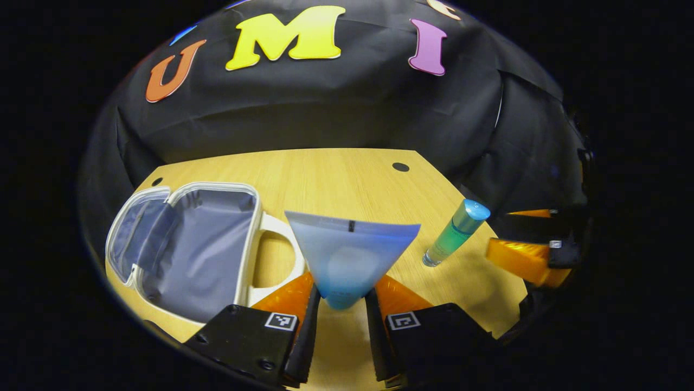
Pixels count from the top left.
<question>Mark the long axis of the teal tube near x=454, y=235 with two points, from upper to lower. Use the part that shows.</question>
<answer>x=479, y=202 and x=425, y=264</answer>
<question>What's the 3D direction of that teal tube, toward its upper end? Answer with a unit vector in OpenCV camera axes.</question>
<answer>[0.06, -0.77, -0.63]</answer>
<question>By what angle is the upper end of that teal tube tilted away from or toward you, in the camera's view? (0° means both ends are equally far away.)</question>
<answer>43 deg toward.</answer>
